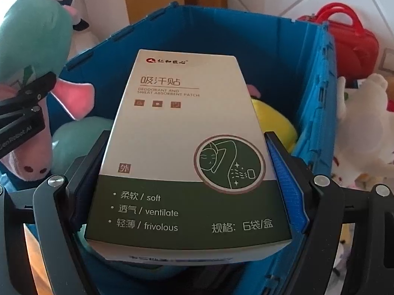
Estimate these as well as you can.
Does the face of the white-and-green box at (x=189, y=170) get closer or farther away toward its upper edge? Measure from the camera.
Farther away.
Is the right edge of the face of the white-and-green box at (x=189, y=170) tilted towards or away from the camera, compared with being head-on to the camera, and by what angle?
Away from the camera by 6 degrees.
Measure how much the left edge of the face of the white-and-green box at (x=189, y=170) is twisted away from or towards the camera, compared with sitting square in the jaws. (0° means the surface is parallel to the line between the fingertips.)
Towards the camera by 5 degrees.
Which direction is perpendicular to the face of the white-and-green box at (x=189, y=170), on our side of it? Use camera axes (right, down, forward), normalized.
(0.11, -0.60, -0.79)
